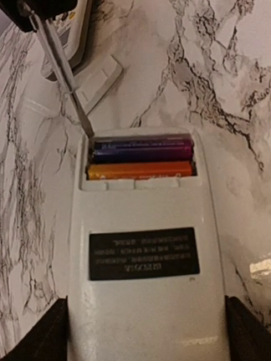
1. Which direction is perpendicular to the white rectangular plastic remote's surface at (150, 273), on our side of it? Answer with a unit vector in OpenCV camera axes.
x=-0.04, y=-0.51, z=-0.86
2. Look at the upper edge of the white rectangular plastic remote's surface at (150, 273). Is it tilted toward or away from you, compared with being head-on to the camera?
Away
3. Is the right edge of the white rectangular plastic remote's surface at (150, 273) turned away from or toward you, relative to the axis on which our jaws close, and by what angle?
1 degree away
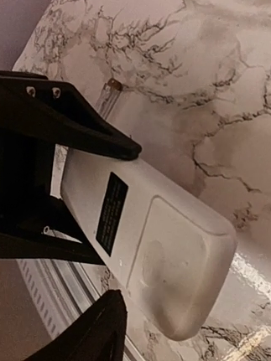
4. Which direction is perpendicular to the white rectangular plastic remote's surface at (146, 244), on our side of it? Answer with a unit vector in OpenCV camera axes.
x=-0.82, y=-0.08, z=-0.57
